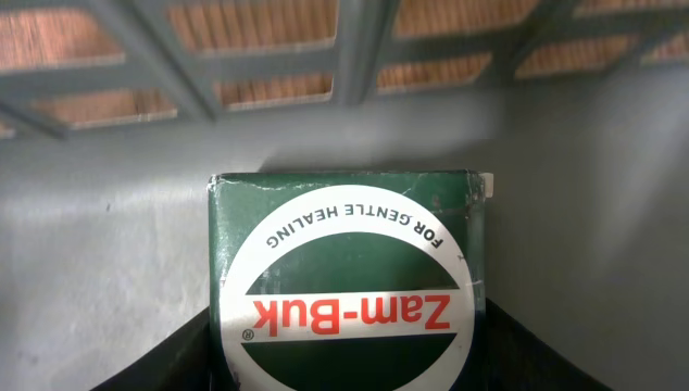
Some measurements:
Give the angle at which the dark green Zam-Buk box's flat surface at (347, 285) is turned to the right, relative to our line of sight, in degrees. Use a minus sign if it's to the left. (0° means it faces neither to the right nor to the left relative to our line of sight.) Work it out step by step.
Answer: Normal (right, down, forward): [0.08, -0.02, -1.00]
Result: 5
